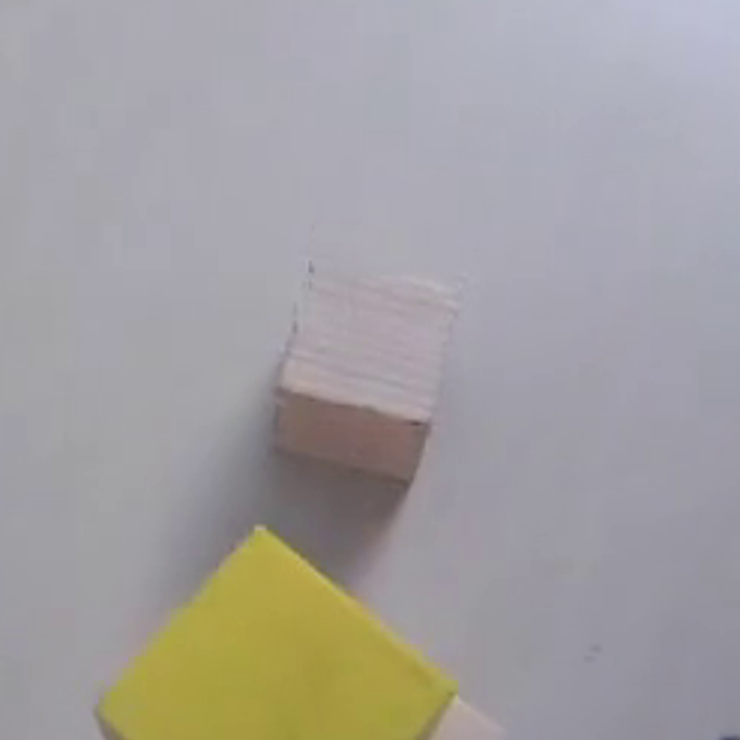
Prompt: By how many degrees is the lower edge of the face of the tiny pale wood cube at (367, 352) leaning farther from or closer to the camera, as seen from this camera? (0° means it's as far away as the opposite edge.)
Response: 27 degrees closer

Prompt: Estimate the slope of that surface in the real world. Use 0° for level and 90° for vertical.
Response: 1 degree

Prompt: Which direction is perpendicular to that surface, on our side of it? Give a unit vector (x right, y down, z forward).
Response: [0.09, -0.44, -0.89]

